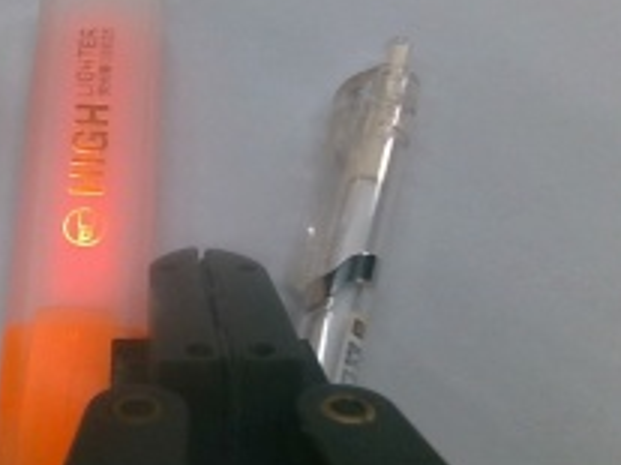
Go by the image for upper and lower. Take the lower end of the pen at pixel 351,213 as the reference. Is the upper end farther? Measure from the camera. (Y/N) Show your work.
Ends: upper 387,38; lower 317,377
Axis, lower to upper (right, down, forward): (0.19, -0.85, 0.49)
Result: Y

